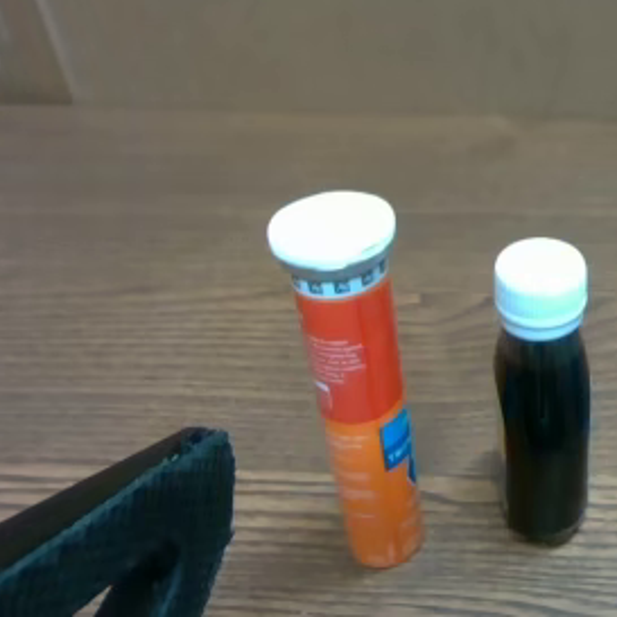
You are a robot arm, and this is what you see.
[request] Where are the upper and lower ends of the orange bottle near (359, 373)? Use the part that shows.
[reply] (331, 192) and (390, 566)
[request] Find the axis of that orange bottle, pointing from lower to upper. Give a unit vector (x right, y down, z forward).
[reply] (-0.16, -0.79, -0.59)
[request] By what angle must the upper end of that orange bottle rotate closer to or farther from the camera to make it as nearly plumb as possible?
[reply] 0 deg
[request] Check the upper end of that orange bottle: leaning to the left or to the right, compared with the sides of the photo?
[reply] left
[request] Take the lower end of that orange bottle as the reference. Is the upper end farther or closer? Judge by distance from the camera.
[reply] closer
